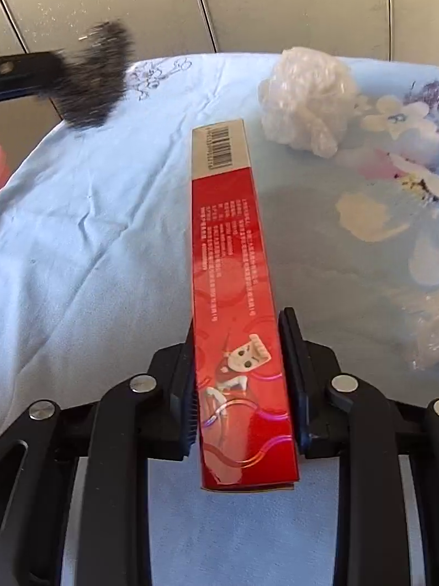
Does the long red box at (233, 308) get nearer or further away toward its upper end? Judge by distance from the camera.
Further away
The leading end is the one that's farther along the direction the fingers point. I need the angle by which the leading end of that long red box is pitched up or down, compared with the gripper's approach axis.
Up by 39°
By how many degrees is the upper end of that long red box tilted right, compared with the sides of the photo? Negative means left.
-5
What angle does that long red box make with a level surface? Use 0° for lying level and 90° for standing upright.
3°
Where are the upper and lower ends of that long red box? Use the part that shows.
(218, 121) and (251, 492)
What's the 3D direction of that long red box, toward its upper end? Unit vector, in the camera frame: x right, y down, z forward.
(-0.06, -0.89, 0.44)
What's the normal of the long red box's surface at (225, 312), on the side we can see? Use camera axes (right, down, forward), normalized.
(-0.24, -0.42, -0.87)
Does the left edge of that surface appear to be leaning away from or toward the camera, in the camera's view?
Away from the camera
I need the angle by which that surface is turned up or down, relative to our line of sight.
Up by 22°
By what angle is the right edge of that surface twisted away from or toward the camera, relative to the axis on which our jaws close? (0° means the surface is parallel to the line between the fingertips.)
Toward the camera by 11°
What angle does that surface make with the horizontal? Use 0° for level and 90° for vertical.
3°
